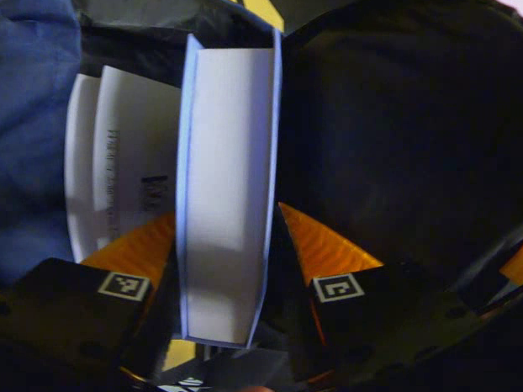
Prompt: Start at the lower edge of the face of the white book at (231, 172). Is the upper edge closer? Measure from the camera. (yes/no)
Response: Yes.

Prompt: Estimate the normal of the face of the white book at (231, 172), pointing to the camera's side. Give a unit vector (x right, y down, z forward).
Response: (0.01, 0.24, -0.97)

